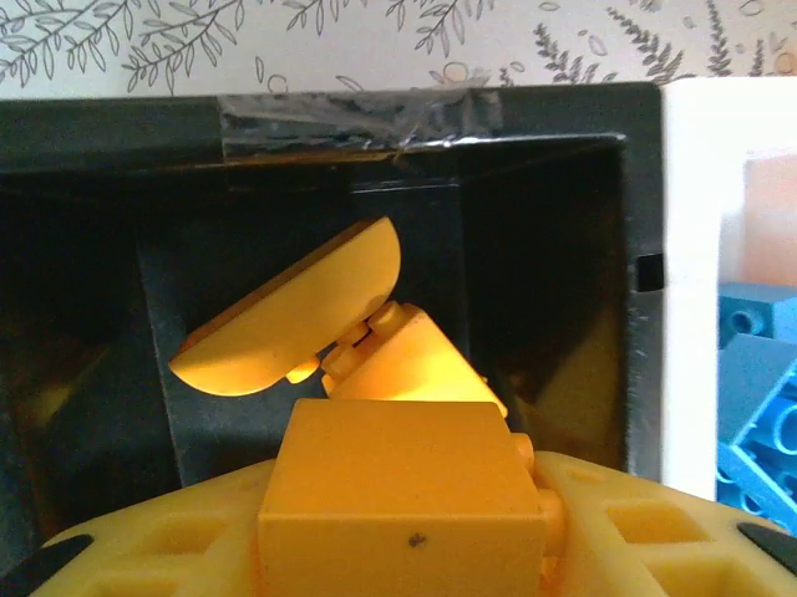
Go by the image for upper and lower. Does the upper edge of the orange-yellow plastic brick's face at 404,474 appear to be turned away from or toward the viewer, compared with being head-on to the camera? away
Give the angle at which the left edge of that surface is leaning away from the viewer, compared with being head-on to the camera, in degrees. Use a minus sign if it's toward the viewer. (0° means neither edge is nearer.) -5
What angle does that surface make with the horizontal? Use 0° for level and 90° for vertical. 80 degrees
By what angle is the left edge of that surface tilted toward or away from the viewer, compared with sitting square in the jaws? toward by 4 degrees
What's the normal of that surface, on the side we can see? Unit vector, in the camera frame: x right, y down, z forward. [0.04, -0.96, -0.28]
